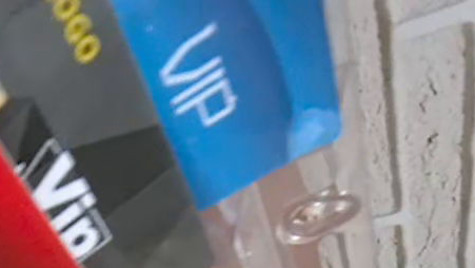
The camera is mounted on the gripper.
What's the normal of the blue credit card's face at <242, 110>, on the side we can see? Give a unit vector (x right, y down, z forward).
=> x=0.56, y=0.35, z=-0.75
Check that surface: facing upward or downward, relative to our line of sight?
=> downward
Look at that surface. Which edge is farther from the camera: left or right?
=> the right edge
